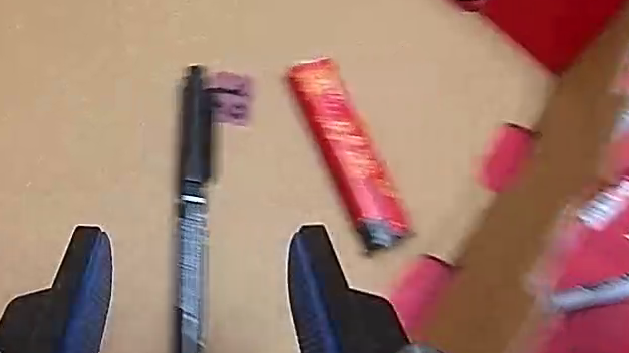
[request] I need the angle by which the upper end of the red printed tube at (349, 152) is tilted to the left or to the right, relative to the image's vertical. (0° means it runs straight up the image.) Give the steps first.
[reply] Ends: upper (305, 59); lower (391, 246)
Result: 25 degrees left
